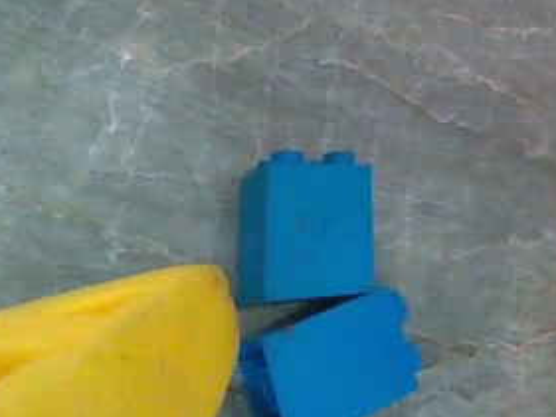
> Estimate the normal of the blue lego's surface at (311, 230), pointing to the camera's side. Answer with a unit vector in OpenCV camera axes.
[0.26, -0.13, -0.96]
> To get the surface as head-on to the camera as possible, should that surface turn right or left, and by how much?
Turn it 17 deg left
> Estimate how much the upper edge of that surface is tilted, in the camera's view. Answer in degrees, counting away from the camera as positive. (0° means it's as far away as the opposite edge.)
6
